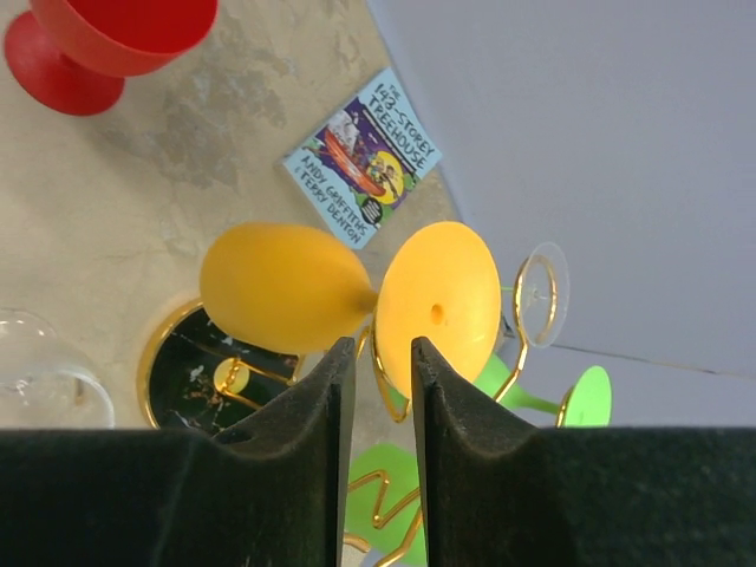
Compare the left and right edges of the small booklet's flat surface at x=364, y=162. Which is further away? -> the right edge
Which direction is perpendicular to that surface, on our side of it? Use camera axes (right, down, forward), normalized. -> [0.66, 0.04, -0.75]
